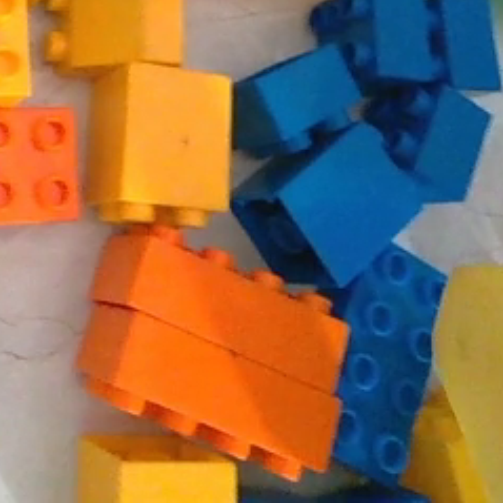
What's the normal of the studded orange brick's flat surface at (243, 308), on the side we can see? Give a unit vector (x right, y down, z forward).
x=0.50, y=-0.02, z=-0.86

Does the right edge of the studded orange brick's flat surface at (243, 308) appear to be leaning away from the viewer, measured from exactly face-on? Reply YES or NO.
YES

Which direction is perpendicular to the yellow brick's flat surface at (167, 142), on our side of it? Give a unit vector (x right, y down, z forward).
x=0.50, y=0.00, z=-0.86

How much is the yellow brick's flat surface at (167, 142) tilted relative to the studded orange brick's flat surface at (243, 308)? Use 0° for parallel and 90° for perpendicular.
1°

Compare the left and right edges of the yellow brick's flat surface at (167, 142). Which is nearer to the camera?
left

